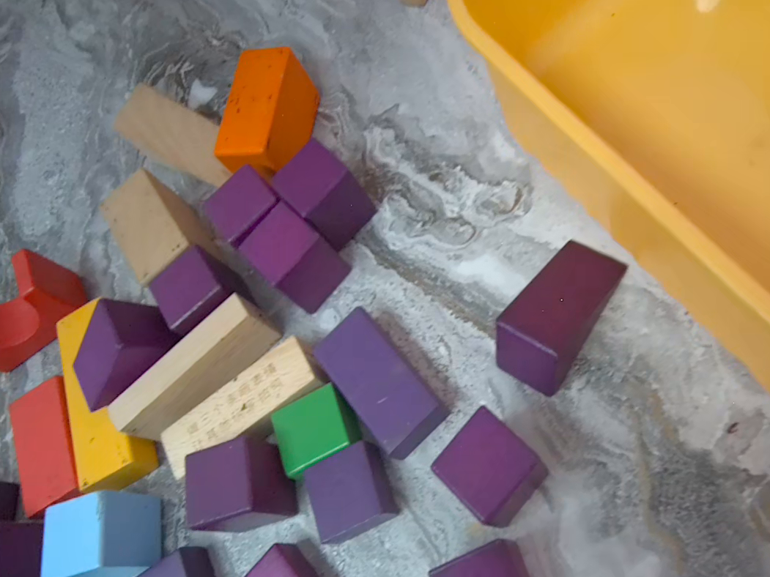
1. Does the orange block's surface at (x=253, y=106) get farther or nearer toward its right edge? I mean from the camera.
nearer
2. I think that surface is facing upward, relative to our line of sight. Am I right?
yes
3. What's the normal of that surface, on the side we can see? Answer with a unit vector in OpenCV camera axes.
[-0.39, -0.45, -0.80]
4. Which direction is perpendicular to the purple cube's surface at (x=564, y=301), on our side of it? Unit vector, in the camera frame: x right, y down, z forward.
[-0.16, -0.73, -0.67]
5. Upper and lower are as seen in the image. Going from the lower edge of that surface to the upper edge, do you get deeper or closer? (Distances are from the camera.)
deeper
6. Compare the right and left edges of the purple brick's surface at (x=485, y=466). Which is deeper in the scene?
the left edge
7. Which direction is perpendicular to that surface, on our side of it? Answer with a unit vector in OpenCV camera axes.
[-0.40, -0.45, -0.80]
